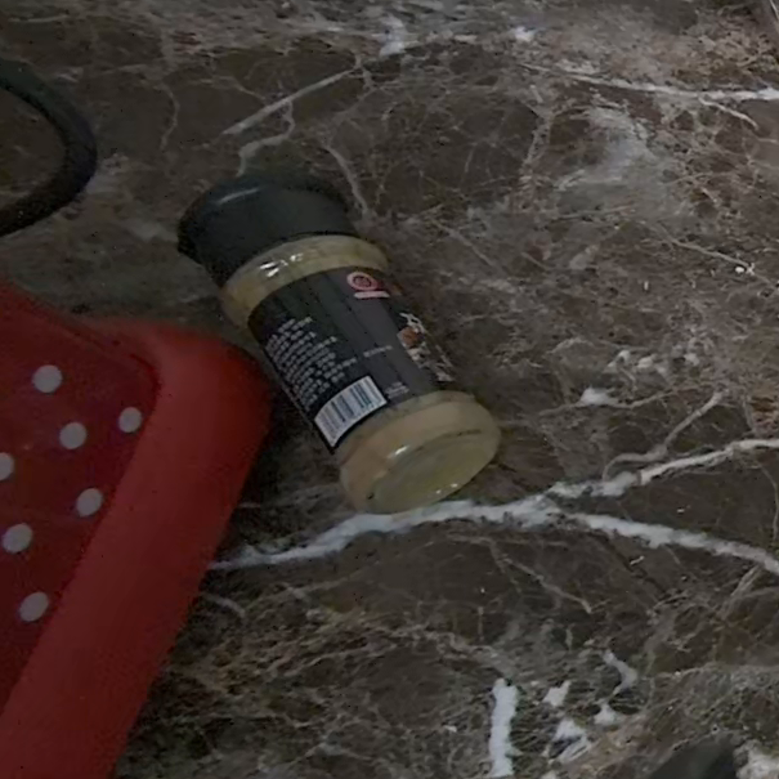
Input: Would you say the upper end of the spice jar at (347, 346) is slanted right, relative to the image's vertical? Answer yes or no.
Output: no
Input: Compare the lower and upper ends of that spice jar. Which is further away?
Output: the upper end
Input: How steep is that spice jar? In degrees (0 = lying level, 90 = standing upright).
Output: 3°
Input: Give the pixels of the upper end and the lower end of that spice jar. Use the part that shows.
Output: (244, 176) and (440, 499)
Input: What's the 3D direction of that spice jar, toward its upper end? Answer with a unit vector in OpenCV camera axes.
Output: x=-0.40, y=-0.78, z=0.48
